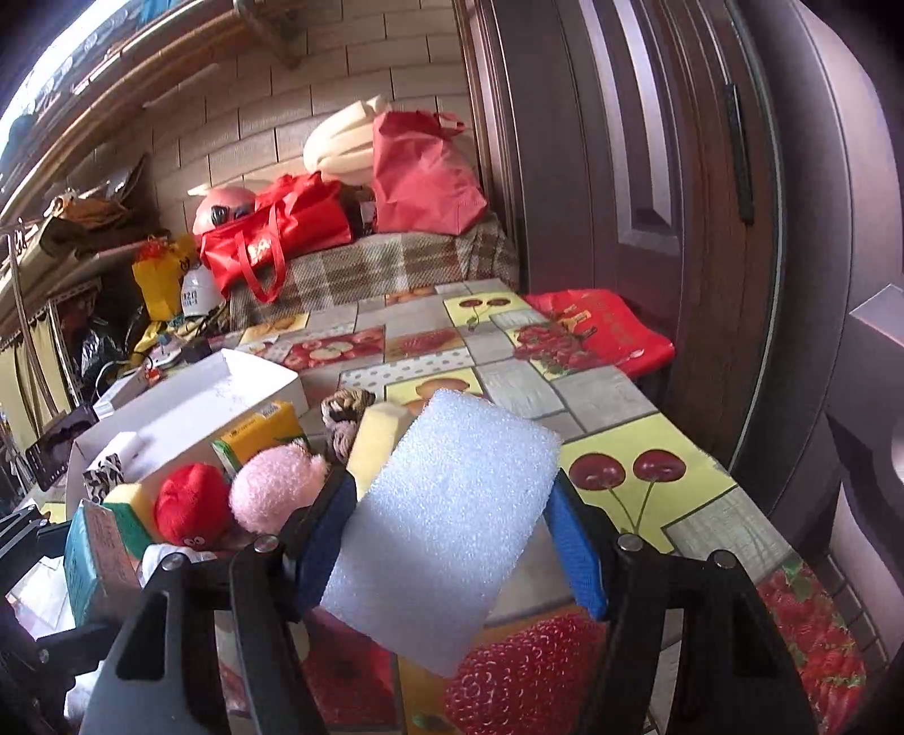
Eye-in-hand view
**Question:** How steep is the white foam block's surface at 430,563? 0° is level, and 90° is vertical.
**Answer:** 36 deg

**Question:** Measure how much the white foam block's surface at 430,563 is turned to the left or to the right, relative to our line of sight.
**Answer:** 9 deg to the left

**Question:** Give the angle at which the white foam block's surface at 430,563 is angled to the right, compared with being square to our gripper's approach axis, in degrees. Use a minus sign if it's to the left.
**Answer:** -8

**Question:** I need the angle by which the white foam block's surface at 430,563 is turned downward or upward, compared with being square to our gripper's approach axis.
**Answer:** 39 deg upward

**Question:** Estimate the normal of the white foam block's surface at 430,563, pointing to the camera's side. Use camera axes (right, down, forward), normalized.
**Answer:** [-0.09, -0.45, -0.89]

